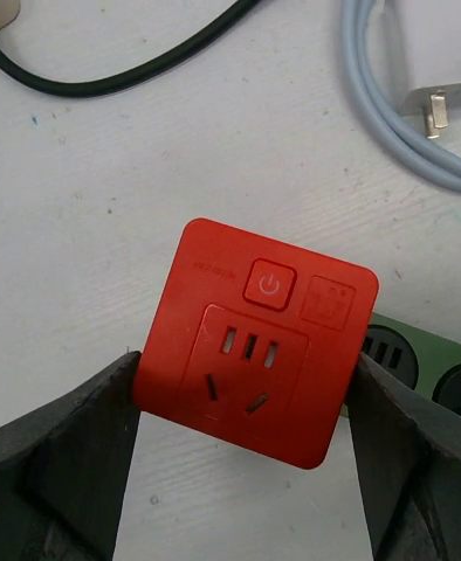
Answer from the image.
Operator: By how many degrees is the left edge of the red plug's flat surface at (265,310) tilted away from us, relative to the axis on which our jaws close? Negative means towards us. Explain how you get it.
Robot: Normal (right, down, forward): (-0.14, -0.09, -0.99)
Line between the fingertips: (1.00, 0.00, -0.07)
Result: 4
